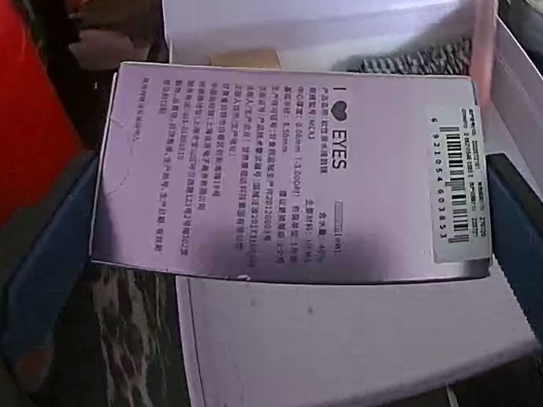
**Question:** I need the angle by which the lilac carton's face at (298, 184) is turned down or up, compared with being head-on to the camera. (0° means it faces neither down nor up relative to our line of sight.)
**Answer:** Up by 9 degrees

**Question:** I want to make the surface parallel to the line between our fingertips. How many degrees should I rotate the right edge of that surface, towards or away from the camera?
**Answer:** 0 degrees

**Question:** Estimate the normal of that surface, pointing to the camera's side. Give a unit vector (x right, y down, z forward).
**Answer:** [-0.01, -0.12, -0.99]

